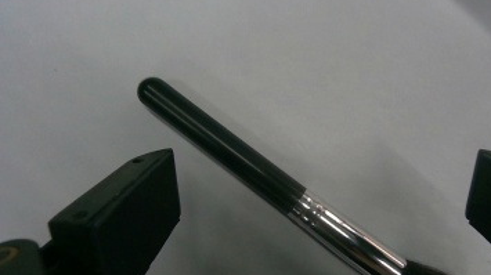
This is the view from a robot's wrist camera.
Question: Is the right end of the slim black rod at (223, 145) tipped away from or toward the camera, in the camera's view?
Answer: Toward the camera.

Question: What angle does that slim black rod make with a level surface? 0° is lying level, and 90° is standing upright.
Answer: 1°.

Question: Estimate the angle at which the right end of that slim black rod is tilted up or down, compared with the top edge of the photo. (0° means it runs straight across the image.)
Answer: Down by 37°.

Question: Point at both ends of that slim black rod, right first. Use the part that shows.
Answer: (297, 201) and (140, 83)

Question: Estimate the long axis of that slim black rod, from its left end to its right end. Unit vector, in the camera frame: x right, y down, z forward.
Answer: [0.79, 0.60, -0.16]

